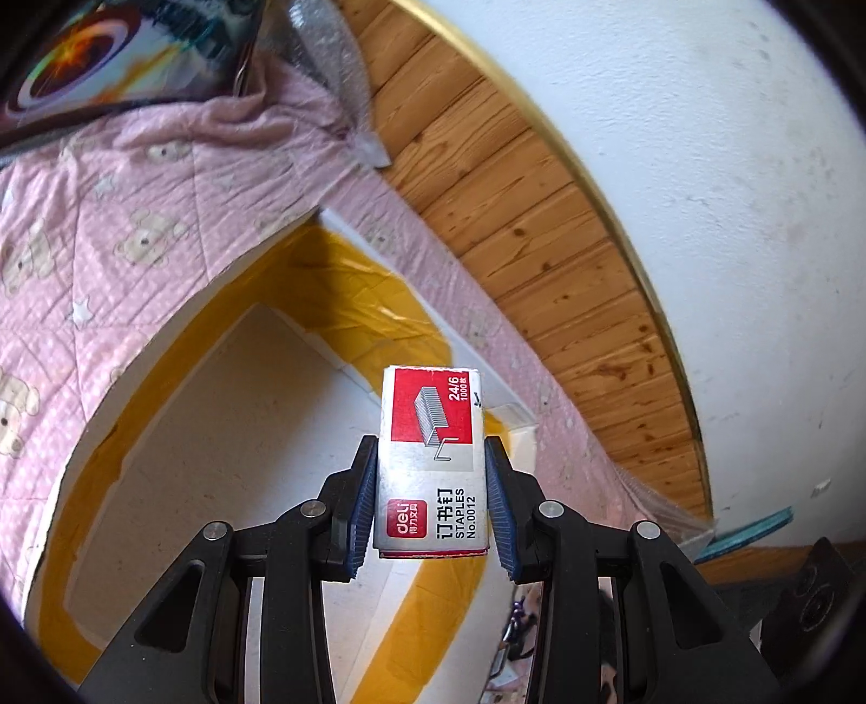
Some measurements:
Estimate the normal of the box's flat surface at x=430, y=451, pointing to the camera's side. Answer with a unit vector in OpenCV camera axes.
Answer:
[0.10, -0.56, -0.82]
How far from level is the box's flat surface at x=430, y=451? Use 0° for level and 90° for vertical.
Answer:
37°.
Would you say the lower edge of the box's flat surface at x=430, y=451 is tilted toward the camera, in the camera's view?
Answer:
Yes.
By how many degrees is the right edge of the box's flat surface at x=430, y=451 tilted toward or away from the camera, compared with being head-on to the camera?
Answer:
6° away.
